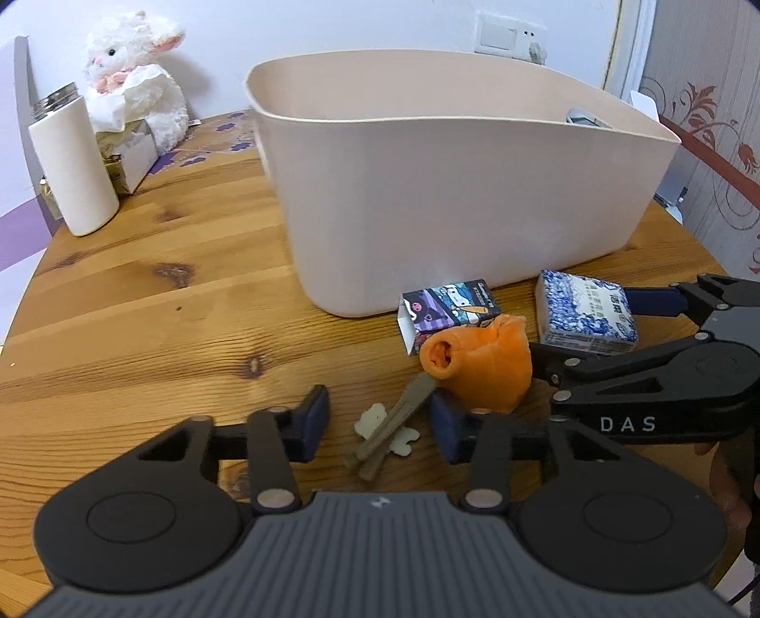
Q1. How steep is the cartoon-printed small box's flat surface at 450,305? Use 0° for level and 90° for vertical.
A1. 1°

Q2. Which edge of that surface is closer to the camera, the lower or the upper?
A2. Lower

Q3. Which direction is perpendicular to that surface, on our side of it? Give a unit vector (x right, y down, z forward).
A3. (0.03, -0.66, -0.75)

